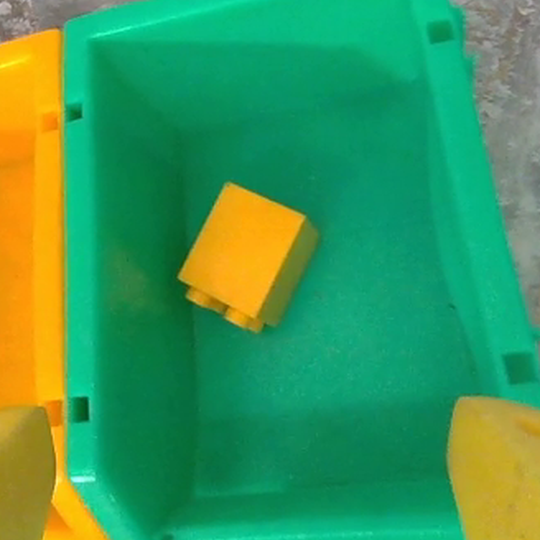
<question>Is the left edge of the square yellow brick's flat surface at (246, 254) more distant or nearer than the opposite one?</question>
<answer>more distant</answer>
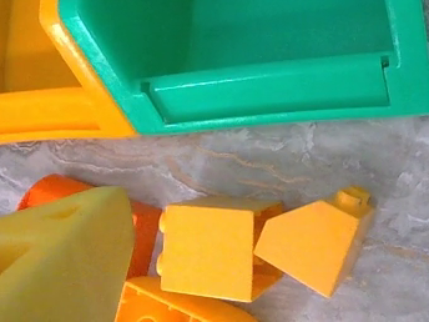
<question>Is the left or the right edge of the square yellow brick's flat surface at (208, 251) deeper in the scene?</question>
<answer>left</answer>
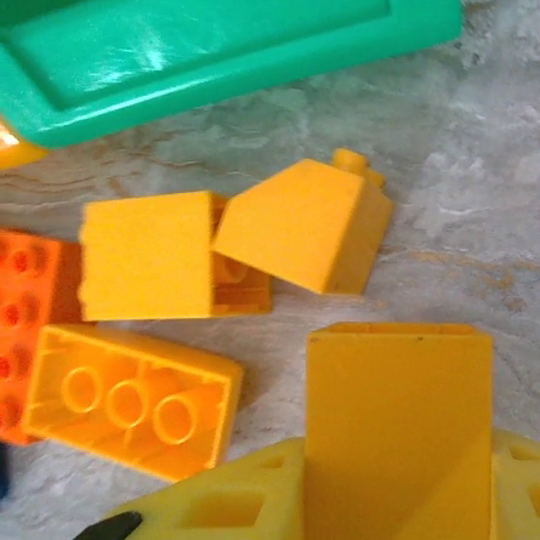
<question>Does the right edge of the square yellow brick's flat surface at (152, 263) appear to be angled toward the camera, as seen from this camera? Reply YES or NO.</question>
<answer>YES</answer>
